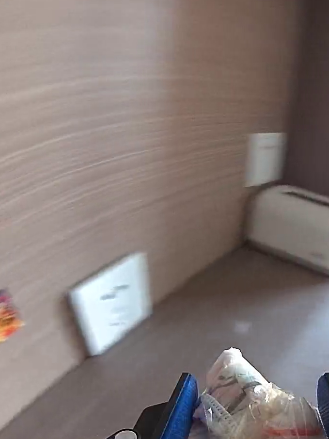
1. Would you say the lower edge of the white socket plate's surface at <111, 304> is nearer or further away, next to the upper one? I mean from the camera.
further away
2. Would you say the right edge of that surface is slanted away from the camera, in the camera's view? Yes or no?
yes
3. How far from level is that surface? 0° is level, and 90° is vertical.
89 deg
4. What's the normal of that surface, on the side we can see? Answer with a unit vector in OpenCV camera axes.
(0.72, 0.22, -0.66)
